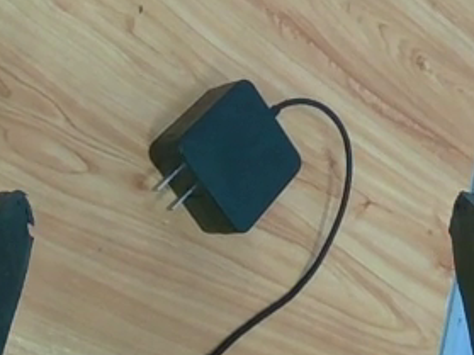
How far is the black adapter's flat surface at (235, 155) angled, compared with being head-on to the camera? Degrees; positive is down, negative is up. -7
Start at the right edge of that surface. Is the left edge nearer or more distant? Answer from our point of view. nearer
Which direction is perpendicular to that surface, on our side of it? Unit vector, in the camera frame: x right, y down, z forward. x=0.60, y=-0.08, z=-0.80
